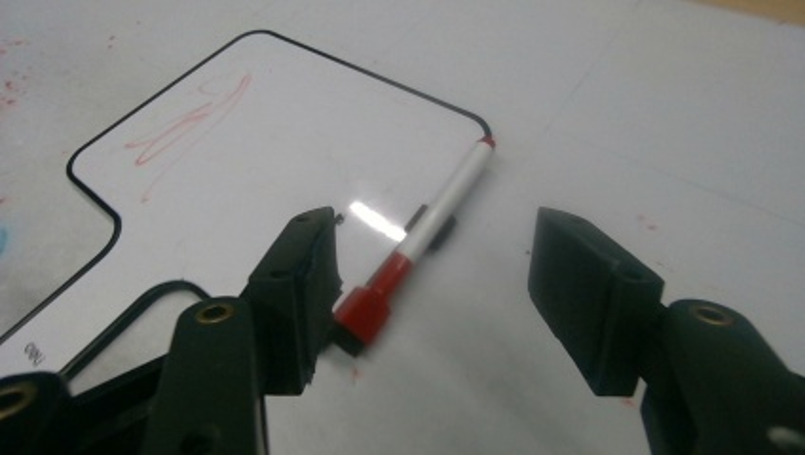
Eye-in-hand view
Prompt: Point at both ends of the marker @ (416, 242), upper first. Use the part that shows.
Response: (493, 139) and (338, 345)

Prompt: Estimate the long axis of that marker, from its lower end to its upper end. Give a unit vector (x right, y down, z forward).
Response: x=0.57, y=-0.72, z=0.39

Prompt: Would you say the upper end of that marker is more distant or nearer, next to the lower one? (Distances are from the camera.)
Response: More distant

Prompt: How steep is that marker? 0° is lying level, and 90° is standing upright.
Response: 1 degree

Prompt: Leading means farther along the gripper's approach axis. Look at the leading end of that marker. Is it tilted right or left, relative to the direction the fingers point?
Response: Right

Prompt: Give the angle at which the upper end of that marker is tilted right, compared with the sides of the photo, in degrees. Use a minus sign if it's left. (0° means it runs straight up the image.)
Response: 37

